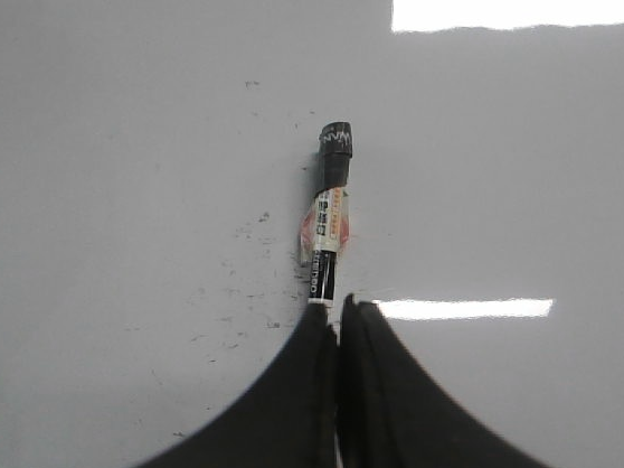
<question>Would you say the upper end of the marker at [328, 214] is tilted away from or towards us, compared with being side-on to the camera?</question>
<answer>away from us</answer>
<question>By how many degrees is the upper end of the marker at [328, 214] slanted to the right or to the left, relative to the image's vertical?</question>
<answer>to the right by 6°</answer>
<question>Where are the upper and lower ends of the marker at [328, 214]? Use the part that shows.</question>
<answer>[337, 121] and [319, 306]</answer>
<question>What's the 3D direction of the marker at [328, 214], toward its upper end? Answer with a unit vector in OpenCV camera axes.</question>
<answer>(0.10, -0.98, 0.17)</answer>
